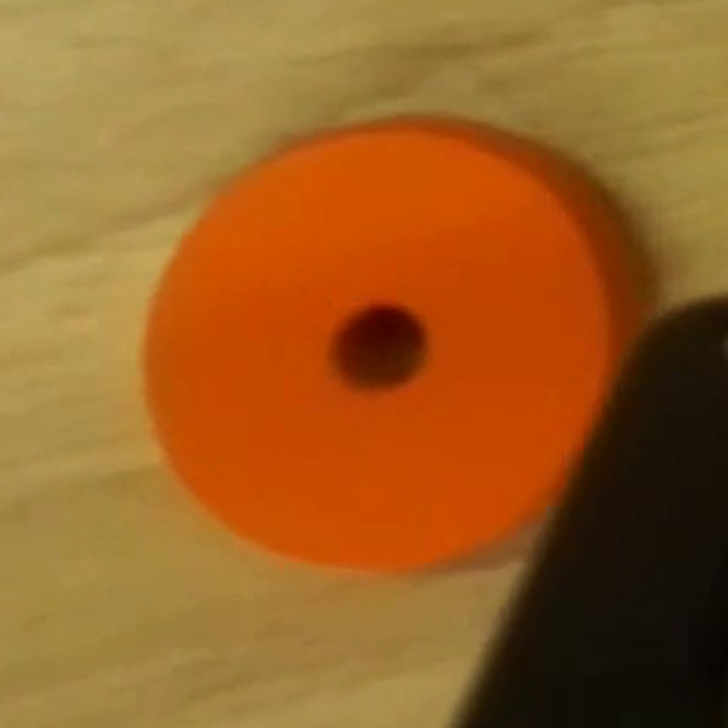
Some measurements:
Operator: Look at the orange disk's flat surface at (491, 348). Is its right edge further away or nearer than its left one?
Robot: Nearer.
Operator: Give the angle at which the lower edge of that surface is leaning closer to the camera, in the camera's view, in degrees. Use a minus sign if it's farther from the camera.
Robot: -8
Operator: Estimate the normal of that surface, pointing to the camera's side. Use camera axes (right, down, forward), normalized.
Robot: [-0.30, 0.13, -0.94]
